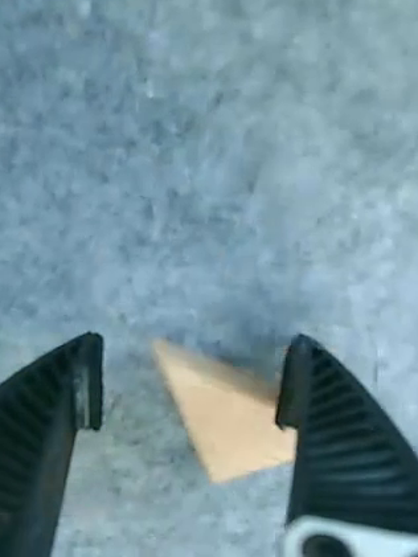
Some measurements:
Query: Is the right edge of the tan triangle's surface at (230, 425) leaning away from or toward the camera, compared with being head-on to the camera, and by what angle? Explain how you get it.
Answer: Normal (right, down, forward): (0.11, 0.41, -0.91)
Result: away from the camera by 9°
